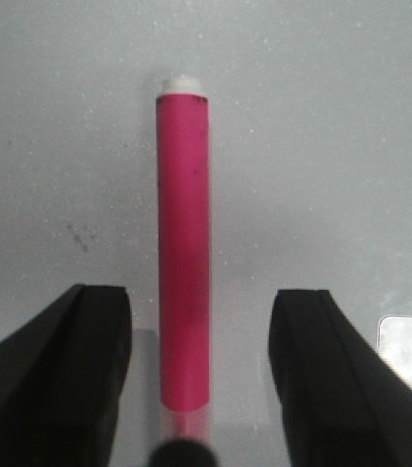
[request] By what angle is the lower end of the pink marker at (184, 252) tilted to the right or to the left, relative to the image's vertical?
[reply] right by 1 deg
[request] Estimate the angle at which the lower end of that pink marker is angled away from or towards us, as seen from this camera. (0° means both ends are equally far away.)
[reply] away by 6 deg
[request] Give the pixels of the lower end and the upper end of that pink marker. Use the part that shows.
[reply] (186, 440) and (182, 76)
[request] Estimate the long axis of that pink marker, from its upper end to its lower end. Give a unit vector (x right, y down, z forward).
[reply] [0.01, 1.00, 0.06]
